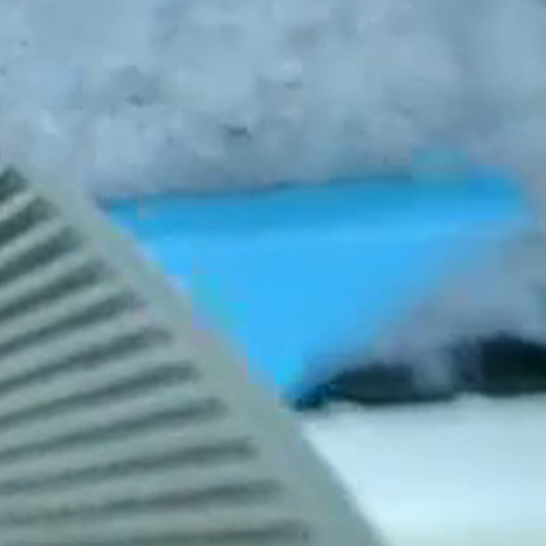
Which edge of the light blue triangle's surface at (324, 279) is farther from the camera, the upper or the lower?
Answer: the lower edge
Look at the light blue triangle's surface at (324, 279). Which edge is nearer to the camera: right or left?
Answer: the left edge
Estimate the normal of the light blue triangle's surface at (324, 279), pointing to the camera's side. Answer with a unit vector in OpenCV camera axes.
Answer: [0.32, 0.75, -0.58]
